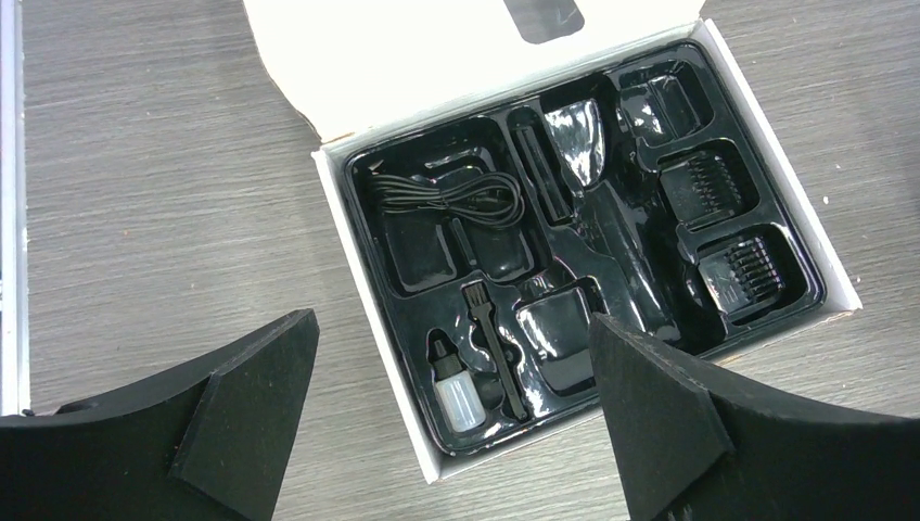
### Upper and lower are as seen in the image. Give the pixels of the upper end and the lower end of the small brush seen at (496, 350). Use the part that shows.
(472, 283) and (522, 420)

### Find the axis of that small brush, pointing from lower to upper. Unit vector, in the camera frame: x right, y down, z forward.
[-0.34, -0.93, 0.17]

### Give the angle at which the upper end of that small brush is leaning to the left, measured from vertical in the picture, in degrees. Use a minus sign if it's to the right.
20

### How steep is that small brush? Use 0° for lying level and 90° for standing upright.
1 degree

